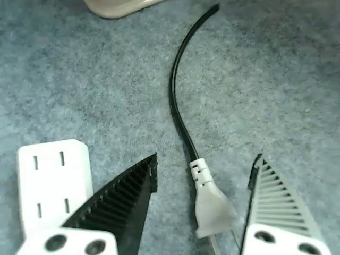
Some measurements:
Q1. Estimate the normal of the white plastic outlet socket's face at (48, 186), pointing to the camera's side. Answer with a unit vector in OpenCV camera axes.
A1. (0.14, -0.30, -0.95)

